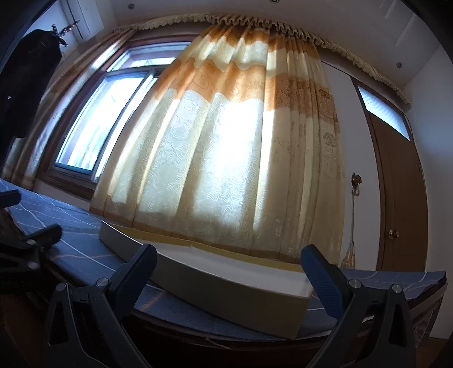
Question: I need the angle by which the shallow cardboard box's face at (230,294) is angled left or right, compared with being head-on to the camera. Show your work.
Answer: Normal (right, down, forward): [-0.48, -0.32, -0.81]
Result: left by 28°

